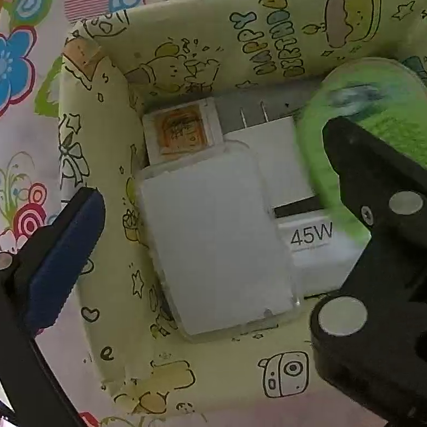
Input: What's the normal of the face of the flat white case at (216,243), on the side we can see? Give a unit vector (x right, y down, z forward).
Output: [-0.12, 0.01, -0.99]
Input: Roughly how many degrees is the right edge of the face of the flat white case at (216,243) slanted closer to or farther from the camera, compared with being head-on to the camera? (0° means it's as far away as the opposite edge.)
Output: closer by 7 degrees
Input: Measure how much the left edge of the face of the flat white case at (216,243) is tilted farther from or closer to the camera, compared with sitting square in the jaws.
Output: farther by 4 degrees
